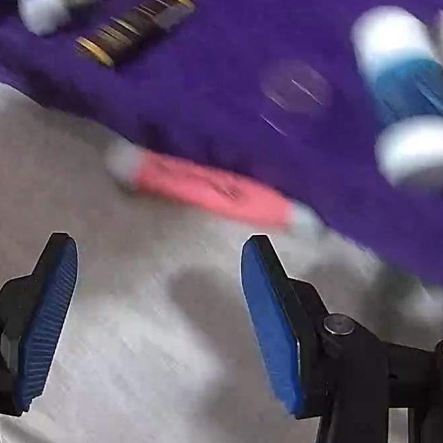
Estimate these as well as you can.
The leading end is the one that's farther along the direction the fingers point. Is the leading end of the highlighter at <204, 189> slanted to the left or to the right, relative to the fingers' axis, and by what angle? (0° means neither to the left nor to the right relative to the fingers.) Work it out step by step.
Ends: left <107, 157>; right <302, 219>
Axis, right to left (right, down, forward): (-0.94, -0.31, 0.10)
Fingers: (-0.14, -0.44, 0.89)
Result: 69° left.

